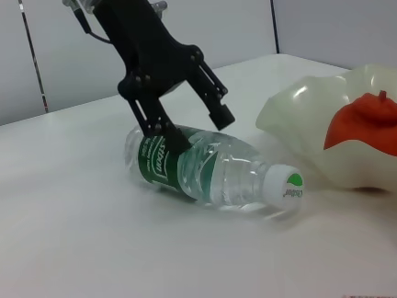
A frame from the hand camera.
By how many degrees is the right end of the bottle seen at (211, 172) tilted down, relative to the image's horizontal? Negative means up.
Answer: 11
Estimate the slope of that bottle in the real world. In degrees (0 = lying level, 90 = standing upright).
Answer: 2°
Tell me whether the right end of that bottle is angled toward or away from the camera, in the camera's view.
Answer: toward
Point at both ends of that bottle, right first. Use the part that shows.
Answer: (303, 190) and (123, 155)
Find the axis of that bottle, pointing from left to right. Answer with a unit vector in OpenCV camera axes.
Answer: x=0.82, y=0.13, z=-0.55
